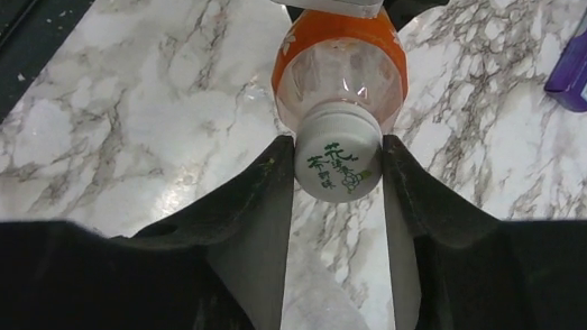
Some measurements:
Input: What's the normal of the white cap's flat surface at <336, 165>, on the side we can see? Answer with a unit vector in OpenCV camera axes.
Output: x=-0.08, y=0.64, z=-0.77
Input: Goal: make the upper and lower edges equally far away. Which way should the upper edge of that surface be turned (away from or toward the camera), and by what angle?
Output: turn it 40 deg away from the camera
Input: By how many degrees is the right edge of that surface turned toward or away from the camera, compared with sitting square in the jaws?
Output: 2 deg away
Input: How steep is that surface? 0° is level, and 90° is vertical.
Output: 33 deg
